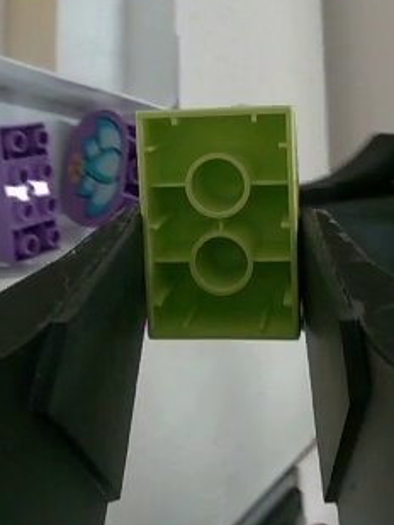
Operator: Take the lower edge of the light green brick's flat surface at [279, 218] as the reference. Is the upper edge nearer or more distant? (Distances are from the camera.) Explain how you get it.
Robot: Normal (right, down, forward): [-0.19, 0.20, -0.96]
Result: nearer
